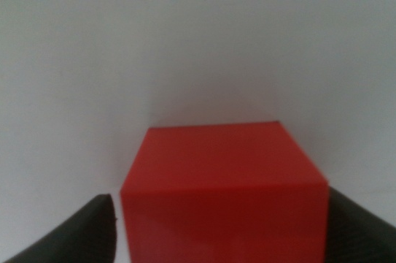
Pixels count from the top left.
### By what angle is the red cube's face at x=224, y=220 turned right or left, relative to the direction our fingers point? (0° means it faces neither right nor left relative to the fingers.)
right by 6 degrees

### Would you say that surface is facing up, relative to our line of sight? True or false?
false

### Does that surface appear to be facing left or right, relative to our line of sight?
right

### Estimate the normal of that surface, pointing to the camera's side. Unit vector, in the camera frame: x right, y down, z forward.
(0.08, 0.26, -0.96)

